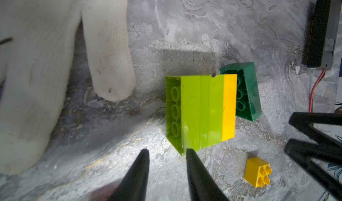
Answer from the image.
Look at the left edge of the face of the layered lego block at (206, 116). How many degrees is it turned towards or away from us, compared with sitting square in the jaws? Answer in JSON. {"direction": "towards", "degrees": 26}
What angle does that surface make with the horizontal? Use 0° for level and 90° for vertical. 3°
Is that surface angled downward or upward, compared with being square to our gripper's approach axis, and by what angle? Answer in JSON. {"direction": "up", "degrees": 23}
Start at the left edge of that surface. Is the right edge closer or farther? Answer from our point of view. farther
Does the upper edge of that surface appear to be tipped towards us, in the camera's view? yes
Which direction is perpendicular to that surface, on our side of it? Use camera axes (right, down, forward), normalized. x=0.45, y=0.14, z=-0.88
